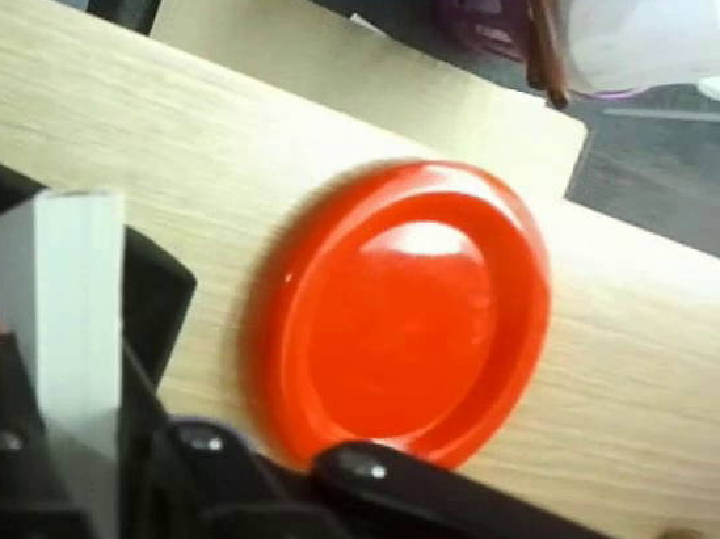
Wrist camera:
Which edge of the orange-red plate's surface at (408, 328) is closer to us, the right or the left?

left

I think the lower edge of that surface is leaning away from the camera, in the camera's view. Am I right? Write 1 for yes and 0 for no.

1

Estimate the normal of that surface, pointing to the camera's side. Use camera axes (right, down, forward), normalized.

x=0.67, y=0.23, z=-0.71

